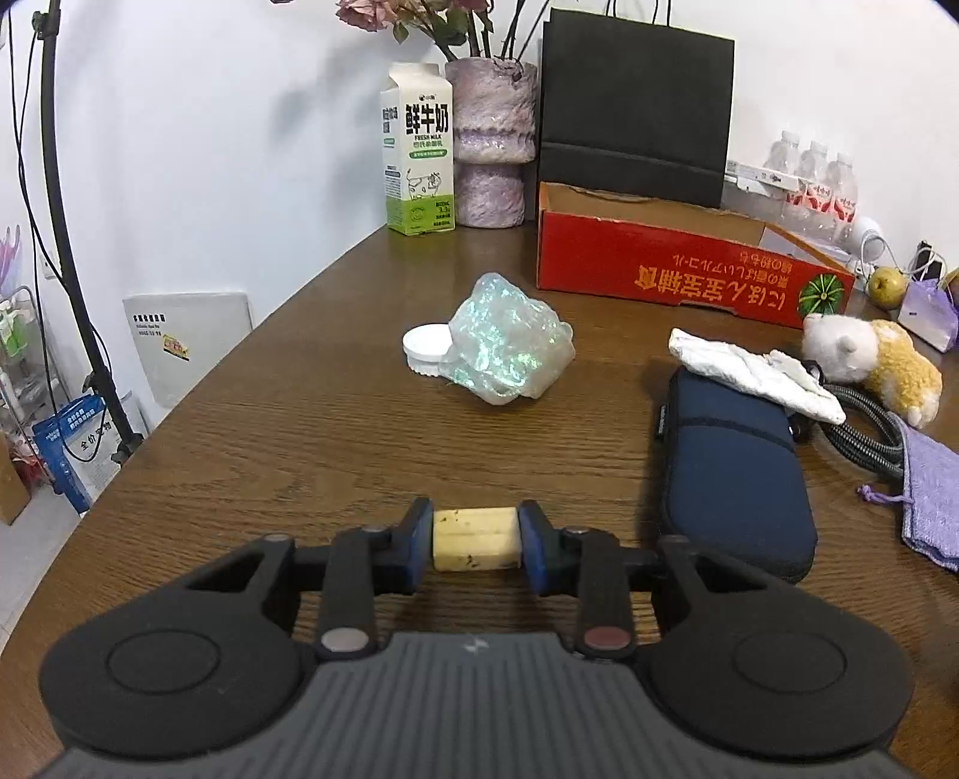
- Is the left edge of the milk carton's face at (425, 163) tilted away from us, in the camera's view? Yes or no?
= No
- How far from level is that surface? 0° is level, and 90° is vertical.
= 89°
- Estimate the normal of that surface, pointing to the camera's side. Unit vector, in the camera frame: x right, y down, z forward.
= (0.50, 0.48, -0.73)
